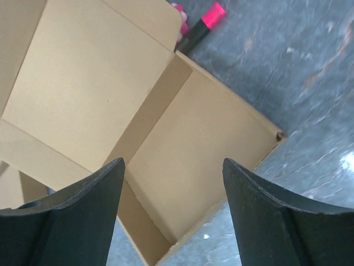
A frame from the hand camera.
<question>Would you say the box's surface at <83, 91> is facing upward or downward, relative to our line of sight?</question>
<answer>down</answer>
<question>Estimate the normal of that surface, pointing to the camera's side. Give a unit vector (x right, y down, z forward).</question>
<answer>(-0.06, 0.34, -0.94)</answer>
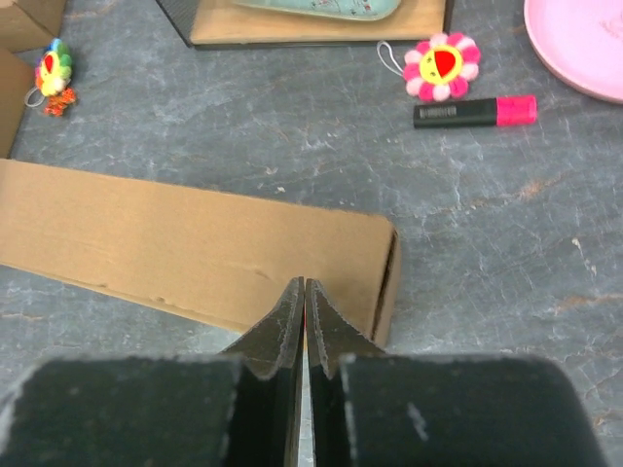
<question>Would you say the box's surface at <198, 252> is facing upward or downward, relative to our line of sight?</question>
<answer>up</answer>
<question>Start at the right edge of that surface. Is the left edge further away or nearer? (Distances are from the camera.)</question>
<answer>further away</answer>
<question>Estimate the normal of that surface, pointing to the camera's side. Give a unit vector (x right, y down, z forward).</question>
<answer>(-0.21, -0.34, -0.91)</answer>
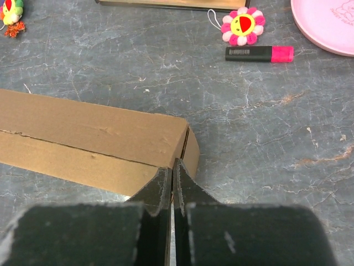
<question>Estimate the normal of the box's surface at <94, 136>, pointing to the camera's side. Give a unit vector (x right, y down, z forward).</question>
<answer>(-0.06, -0.67, -0.74)</answer>
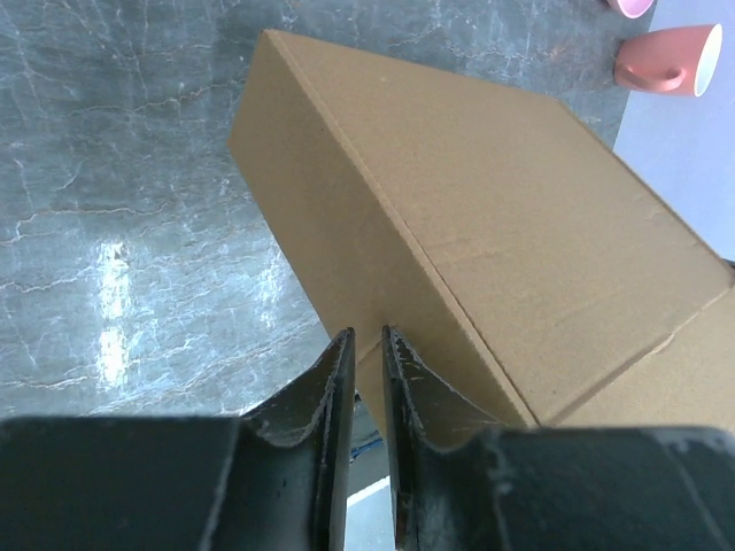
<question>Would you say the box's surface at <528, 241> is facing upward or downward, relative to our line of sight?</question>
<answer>up</answer>
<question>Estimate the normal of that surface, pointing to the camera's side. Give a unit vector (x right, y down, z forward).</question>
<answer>(0.46, -0.59, -0.67)</answer>
